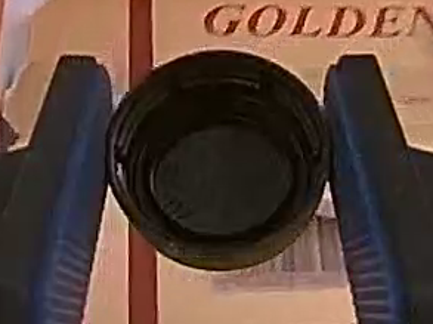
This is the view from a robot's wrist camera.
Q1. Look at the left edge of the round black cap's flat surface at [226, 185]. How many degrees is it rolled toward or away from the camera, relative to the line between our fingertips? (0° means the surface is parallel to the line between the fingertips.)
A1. 3° toward.

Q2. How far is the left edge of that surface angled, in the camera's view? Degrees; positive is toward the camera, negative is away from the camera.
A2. 5

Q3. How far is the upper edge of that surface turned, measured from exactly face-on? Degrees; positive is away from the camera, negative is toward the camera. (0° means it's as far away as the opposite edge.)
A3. -2

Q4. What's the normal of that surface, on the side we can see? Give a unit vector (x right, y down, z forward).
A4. (0.07, 0.02, -1.00)

